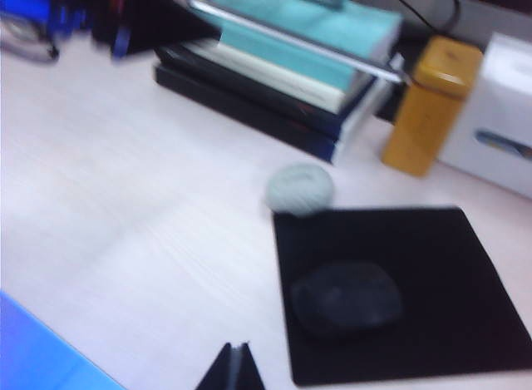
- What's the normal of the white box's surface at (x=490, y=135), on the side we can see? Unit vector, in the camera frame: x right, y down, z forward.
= [-0.51, 0.63, -0.58]
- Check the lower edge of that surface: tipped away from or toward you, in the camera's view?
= away
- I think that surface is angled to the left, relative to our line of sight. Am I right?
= yes
